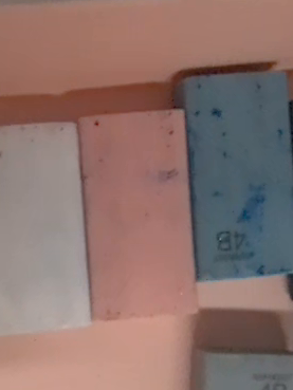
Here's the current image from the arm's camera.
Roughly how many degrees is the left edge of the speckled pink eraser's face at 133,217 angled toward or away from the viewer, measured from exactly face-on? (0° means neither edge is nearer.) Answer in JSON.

{"direction": "toward", "degrees": 15}

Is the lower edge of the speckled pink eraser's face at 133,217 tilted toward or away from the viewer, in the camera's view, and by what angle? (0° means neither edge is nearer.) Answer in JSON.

{"direction": "toward", "degrees": 1}

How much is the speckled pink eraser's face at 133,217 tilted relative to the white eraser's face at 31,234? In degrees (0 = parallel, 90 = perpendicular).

1 degree

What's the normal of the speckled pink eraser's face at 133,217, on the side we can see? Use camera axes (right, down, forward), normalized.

[0.28, -0.05, -0.96]

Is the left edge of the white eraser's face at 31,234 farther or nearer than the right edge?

nearer

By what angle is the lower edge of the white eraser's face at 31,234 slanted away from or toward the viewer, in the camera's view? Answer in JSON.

{"direction": "none", "degrees": 0}

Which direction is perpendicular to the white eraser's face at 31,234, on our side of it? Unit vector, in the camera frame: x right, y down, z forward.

[0.29, -0.05, -0.95]

